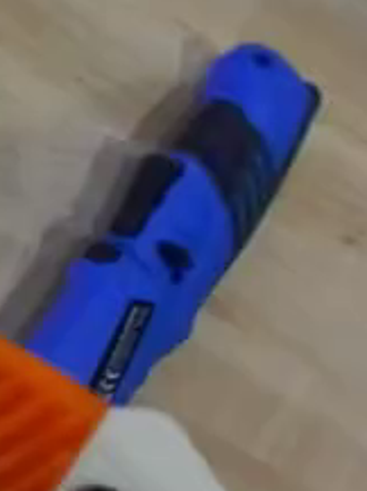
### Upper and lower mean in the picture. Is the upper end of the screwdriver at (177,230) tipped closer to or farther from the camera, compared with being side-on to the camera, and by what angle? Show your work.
Ends: upper (294,57); lower (74,381)
Axis, lower to upper (right, down, forward): (0.47, -0.82, 0.32)
Result: Farther by 20 deg.

